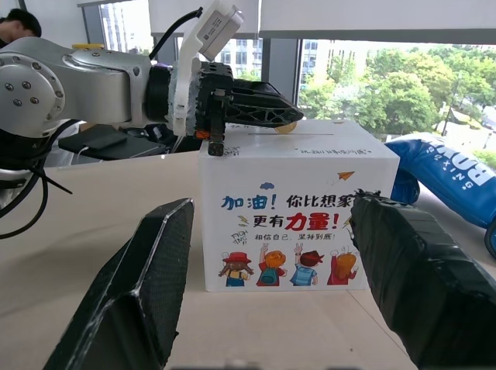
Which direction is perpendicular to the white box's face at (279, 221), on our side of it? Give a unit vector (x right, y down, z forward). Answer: (-0.07, 0.37, -0.93)
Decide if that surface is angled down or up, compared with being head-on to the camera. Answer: down
